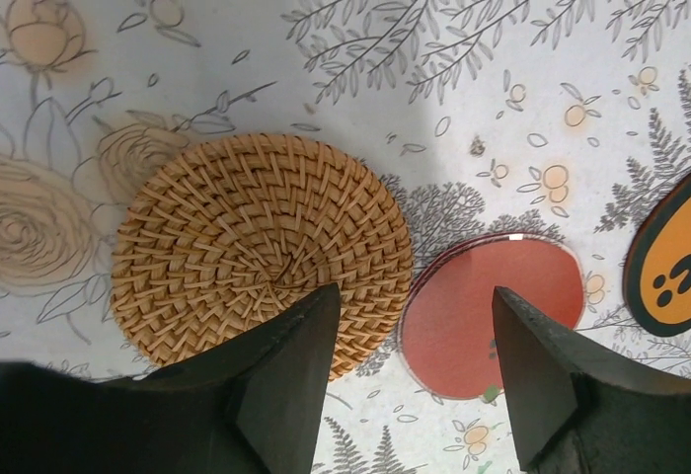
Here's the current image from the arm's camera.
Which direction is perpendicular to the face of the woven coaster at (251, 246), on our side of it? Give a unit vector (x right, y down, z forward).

(0.07, 0.33, -0.94)

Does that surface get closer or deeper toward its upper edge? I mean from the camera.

closer

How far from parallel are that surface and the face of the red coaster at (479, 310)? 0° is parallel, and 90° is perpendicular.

3°

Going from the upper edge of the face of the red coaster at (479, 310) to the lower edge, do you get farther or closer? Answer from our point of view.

farther

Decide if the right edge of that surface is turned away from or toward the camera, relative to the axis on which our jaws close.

away from the camera

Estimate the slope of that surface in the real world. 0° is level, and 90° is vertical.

1°

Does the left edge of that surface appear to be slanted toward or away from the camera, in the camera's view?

toward the camera

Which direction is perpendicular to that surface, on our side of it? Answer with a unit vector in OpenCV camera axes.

(0.12, 0.35, -0.93)

